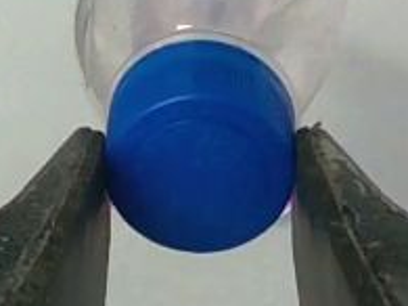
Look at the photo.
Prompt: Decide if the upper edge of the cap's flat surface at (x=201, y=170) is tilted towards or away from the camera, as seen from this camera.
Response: Towards.

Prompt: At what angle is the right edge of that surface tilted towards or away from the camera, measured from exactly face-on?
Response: 0 degrees.

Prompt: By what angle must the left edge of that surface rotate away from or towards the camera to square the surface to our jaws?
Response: 0 degrees.

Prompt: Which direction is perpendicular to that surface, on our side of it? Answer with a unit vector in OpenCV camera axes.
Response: [0.00, 0.41, -0.91]

